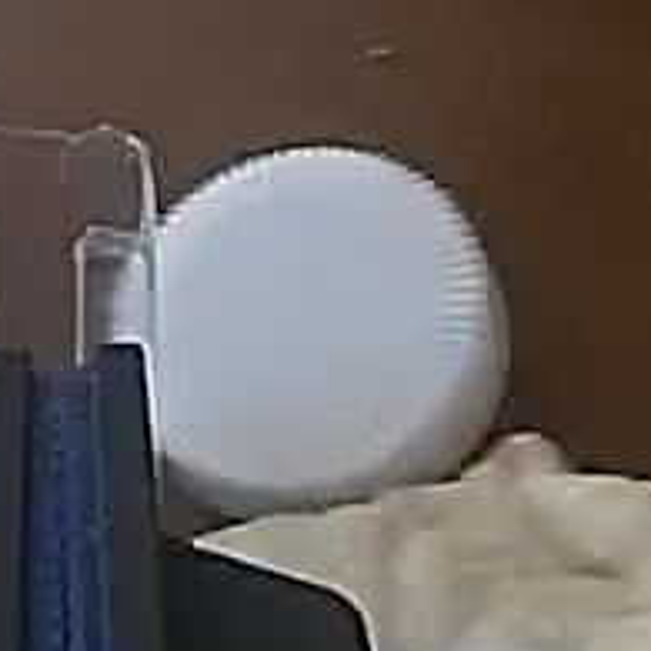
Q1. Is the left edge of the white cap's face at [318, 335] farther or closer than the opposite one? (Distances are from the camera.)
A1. farther

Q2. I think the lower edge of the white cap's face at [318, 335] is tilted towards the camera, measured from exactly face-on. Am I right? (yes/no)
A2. yes

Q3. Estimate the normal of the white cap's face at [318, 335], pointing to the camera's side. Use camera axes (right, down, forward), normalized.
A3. (-0.25, -0.40, -0.88)

